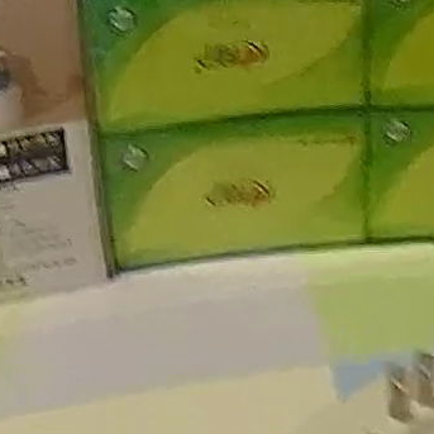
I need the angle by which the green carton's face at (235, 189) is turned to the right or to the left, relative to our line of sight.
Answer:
To the right by 3 degrees
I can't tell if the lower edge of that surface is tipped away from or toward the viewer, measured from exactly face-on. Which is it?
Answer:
Away from the viewer
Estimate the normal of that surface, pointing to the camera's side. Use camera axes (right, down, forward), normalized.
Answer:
(0.03, 0.27, -0.96)
